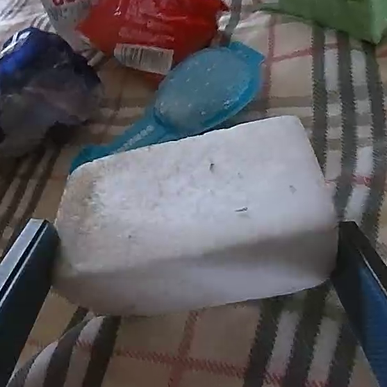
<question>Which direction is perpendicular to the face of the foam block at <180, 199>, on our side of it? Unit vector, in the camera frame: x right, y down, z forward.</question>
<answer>[-0.28, -0.63, -0.72]</answer>
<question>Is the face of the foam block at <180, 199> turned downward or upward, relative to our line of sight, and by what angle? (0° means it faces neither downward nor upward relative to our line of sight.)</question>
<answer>Up by 41°</answer>
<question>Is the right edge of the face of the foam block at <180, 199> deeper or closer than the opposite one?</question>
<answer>Closer</answer>
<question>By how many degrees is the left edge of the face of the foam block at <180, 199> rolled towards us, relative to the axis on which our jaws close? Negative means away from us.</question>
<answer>-17</answer>
